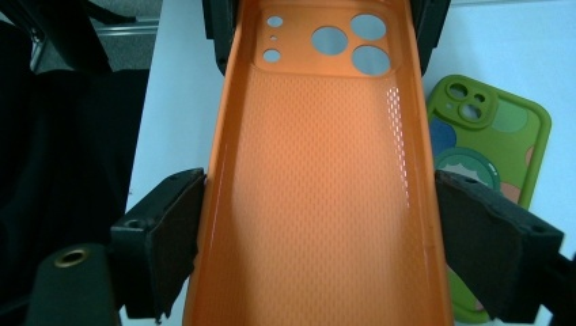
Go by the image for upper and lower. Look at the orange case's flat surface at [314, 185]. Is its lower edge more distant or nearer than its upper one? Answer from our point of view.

nearer

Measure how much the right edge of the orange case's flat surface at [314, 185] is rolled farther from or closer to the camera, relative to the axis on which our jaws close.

2 degrees closer

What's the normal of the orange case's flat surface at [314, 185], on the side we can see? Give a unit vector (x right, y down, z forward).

x=-0.02, y=-0.37, z=-0.93

